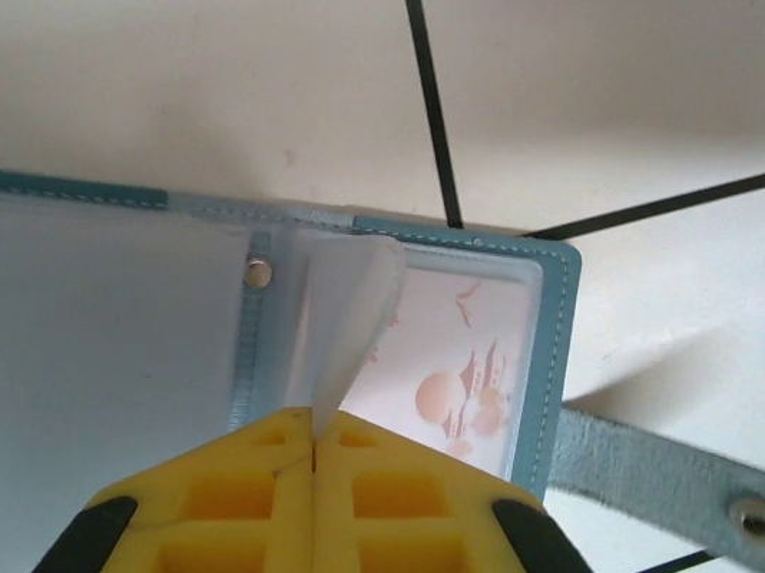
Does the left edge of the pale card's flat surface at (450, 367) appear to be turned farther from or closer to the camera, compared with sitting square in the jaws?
closer
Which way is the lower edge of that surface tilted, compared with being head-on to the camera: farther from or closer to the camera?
farther
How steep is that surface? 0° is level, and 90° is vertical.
3°
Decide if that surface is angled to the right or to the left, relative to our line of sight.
right
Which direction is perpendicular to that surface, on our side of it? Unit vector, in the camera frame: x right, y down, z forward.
x=0.31, y=0.15, z=-0.94
